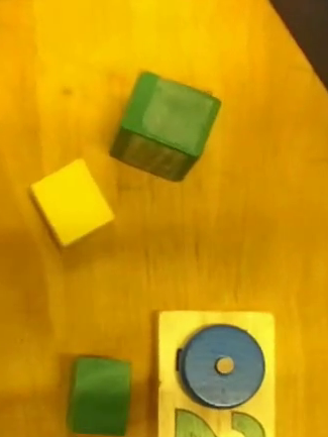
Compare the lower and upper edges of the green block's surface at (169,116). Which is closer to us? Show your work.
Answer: Normal (right, down, forward): (0.12, -0.14, -0.98)
Result: Lower.
